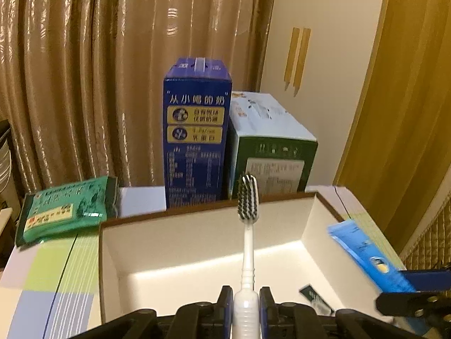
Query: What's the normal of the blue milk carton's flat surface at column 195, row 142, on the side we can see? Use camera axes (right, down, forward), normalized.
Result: (0.08, 0.51, -0.86)
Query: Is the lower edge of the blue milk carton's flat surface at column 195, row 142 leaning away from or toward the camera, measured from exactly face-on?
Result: away from the camera
